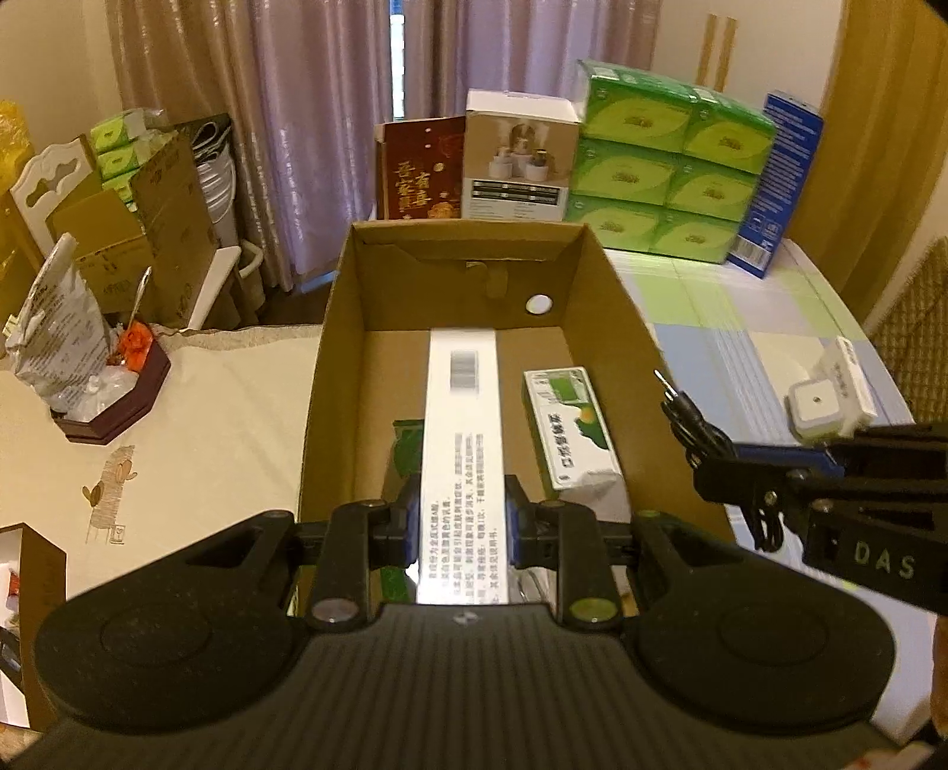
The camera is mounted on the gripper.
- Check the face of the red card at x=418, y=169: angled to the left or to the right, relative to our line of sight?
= to the right
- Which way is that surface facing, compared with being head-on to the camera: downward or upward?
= downward
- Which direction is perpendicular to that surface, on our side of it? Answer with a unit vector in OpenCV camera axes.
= x=0.33, y=0.76, z=-0.55
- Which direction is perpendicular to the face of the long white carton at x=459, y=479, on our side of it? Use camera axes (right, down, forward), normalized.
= x=0.07, y=-0.58, z=-0.81
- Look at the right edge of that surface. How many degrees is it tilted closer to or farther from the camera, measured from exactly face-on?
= farther from the camera by 3 deg
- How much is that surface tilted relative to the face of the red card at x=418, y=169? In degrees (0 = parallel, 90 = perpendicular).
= 88 deg
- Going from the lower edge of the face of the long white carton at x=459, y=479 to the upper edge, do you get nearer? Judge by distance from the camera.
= no
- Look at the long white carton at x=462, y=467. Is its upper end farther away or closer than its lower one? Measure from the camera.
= farther away
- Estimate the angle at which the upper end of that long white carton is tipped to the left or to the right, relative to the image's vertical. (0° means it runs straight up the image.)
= 0 deg
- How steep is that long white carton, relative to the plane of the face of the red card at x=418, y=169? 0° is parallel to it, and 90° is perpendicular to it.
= 72 deg
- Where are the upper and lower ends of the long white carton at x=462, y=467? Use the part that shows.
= x=461, y=328 and x=463, y=605
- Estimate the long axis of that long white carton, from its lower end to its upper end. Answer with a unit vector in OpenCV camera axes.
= x=-0.02, y=-0.81, z=0.58
